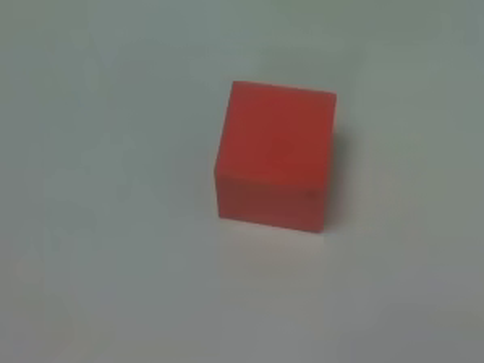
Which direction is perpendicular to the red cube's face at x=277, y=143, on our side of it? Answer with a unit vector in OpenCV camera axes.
(-0.01, -0.41, -0.91)

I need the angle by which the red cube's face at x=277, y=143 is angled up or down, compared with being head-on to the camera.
up by 27 degrees

